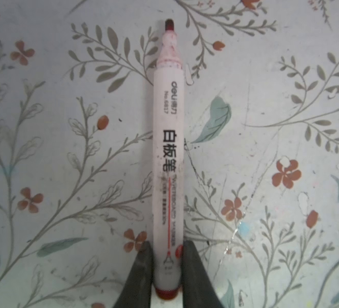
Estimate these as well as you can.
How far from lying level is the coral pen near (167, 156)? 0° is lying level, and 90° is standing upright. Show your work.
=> Ends: lower (166, 299); upper (168, 19)
Axis, upper to lower (right, down, forward): x=-0.01, y=1.00, z=0.00
Up: x=0.01, y=0.05, z=-1.00
Result: 2 deg
